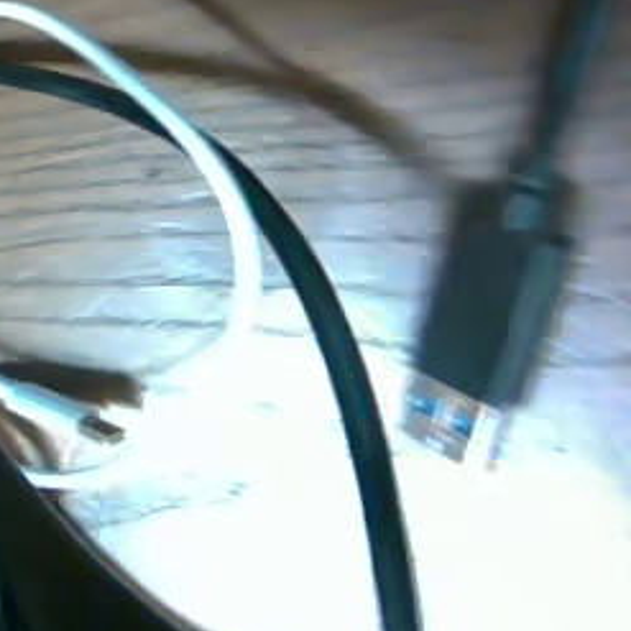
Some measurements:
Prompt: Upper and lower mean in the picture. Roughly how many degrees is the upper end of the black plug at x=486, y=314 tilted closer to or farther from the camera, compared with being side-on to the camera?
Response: Closer to the camera by 20°

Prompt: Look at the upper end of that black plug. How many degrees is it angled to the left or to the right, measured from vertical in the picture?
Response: To the right by 16°

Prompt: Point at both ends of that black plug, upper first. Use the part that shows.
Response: x=528, y=170 and x=444, y=456

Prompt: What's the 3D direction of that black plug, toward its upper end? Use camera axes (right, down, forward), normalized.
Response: x=0.21, y=-0.91, z=-0.37

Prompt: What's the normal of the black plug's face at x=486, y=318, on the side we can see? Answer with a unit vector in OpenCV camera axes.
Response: x=-0.14, y=0.34, z=-0.93

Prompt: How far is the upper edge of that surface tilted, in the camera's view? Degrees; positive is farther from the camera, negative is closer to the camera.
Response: -20

